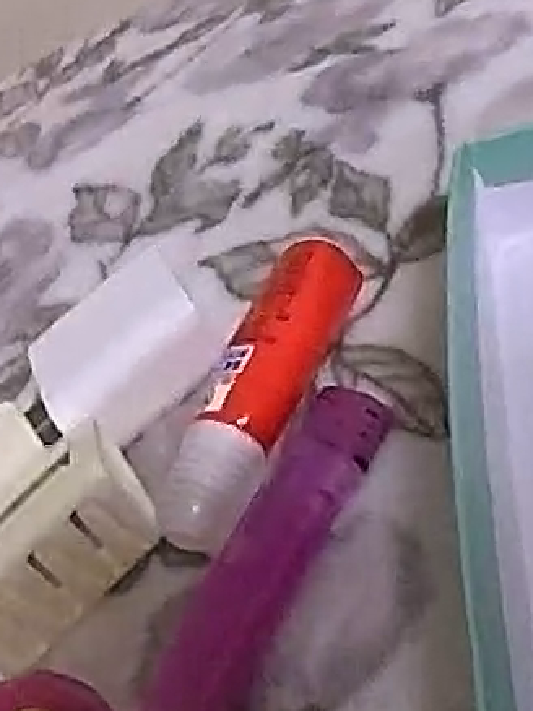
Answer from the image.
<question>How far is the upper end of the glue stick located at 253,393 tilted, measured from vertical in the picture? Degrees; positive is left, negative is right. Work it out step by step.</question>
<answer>Ends: upper 337,244; lower 181,547
Result: -27</answer>
